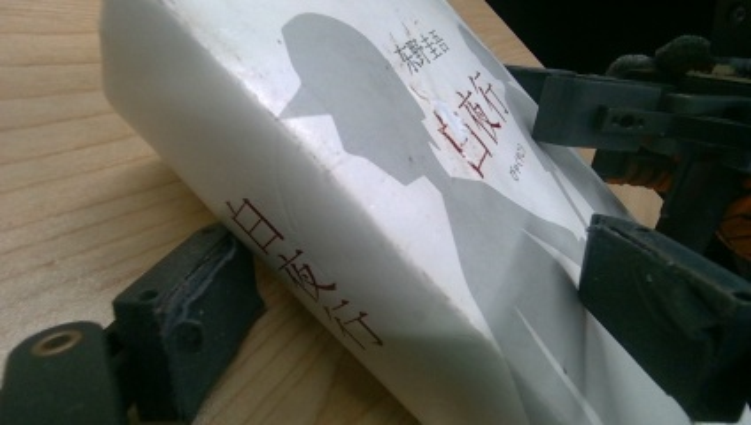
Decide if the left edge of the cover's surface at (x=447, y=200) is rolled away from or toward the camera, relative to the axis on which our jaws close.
Toward

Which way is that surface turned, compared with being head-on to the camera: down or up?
Up

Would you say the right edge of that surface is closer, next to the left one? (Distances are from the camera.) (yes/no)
No

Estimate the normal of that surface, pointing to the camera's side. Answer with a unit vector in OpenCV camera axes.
[0.60, -0.42, -0.68]

